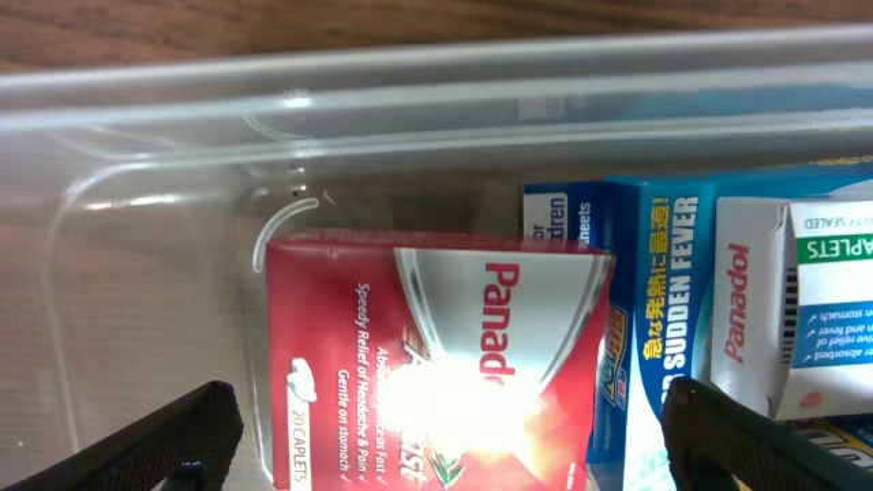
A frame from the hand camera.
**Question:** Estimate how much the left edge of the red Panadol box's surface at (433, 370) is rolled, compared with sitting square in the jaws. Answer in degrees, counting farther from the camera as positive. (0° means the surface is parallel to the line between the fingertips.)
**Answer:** 2

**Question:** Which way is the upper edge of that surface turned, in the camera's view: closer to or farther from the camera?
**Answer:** Closer.

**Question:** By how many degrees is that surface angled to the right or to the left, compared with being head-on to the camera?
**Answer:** Left by 3°.

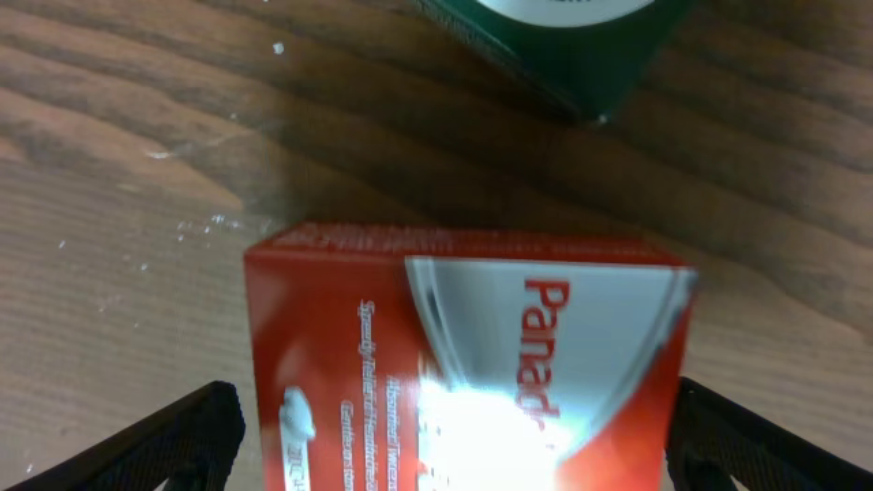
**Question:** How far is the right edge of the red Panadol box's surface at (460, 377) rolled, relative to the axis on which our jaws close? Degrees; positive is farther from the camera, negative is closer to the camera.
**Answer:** -4

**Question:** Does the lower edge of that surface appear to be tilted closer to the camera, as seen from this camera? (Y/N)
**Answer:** N

